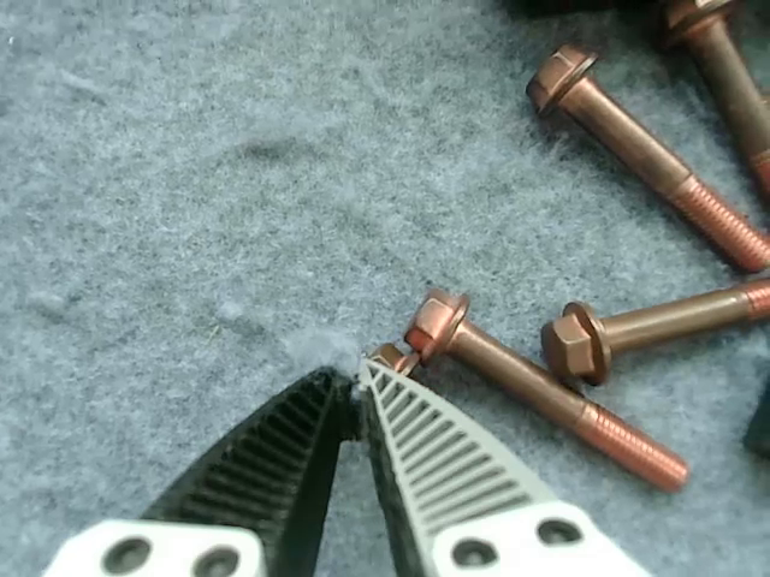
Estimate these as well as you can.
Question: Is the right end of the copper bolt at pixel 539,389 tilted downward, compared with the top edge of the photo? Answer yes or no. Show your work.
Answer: Ends: right 684,484; left 418,310
Result: yes

